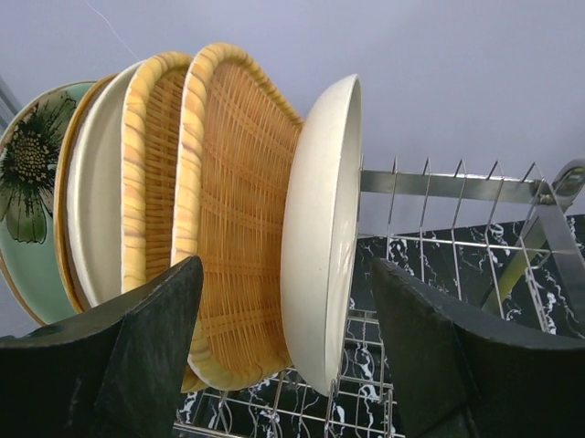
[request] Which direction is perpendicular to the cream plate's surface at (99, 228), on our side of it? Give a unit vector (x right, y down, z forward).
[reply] x=0.56, y=-0.07, z=-0.82
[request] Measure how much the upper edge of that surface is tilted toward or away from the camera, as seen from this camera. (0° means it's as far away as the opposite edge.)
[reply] 3 deg away
